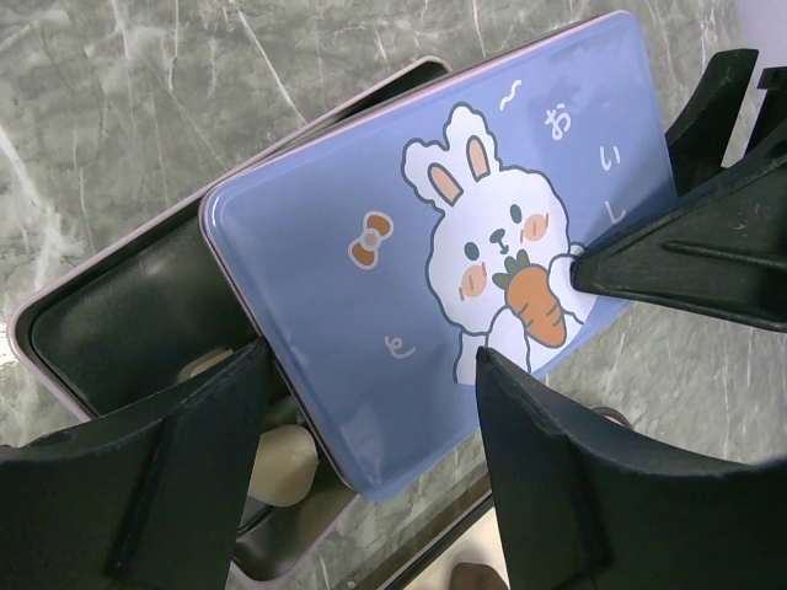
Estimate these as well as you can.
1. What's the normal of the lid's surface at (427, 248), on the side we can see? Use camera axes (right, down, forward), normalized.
(0.45, 0.06, -0.89)
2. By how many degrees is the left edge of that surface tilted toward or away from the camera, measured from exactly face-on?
31° toward
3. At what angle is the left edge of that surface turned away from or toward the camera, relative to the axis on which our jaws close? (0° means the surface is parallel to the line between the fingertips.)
27° toward
